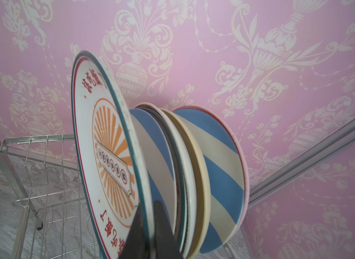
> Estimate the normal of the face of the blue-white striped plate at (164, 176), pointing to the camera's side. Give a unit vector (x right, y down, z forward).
[-0.72, -0.15, -0.68]
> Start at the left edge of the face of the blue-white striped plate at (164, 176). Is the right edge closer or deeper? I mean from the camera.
Closer
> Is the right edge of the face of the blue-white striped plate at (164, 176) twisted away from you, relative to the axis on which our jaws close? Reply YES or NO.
NO
